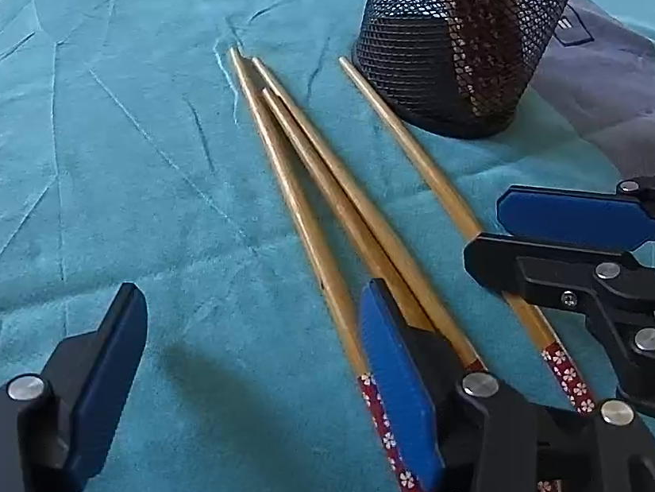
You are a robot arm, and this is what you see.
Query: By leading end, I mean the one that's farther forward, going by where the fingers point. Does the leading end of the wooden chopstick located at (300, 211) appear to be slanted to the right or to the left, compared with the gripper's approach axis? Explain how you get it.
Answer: Ends: upper (230, 48); lower (368, 373)
Axis, lower to upper (right, down, forward): (-0.36, -0.82, 0.46)
Fingers: (-0.16, -0.42, 0.90)
Result: to the left
